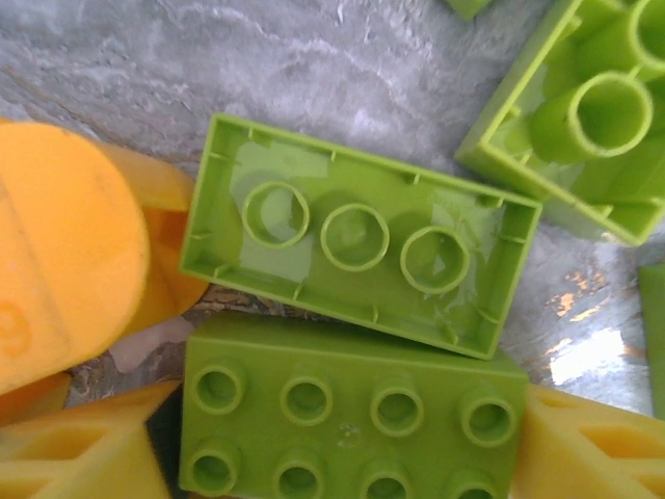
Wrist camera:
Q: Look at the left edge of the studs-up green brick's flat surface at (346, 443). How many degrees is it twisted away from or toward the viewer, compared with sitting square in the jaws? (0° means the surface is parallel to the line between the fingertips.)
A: 0 degrees.
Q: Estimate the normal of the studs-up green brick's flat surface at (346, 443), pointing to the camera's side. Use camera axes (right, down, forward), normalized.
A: x=-0.03, y=0.06, z=-1.00
